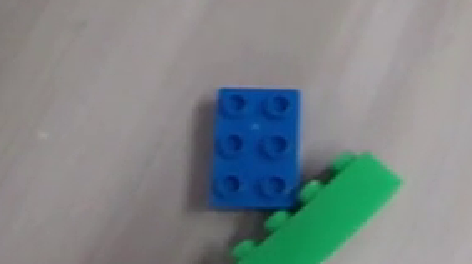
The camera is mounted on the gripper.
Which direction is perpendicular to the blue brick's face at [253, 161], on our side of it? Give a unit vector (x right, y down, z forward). [-0.08, -0.24, -0.97]
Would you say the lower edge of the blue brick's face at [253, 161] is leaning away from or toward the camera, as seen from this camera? toward
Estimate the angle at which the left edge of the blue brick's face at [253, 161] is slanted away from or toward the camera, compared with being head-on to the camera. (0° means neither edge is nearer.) away by 3°
